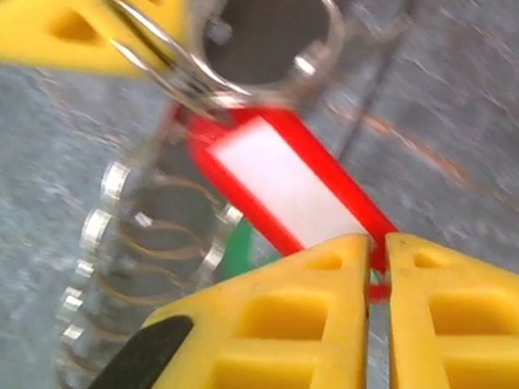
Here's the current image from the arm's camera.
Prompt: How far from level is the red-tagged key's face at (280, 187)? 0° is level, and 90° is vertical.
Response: 31 degrees

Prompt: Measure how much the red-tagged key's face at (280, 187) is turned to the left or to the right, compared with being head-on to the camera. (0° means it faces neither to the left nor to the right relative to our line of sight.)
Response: 12 degrees left

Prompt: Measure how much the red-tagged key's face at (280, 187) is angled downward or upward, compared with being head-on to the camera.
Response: 19 degrees down

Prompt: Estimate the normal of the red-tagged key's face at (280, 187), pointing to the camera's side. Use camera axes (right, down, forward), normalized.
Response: (-0.24, 0.33, -0.92)

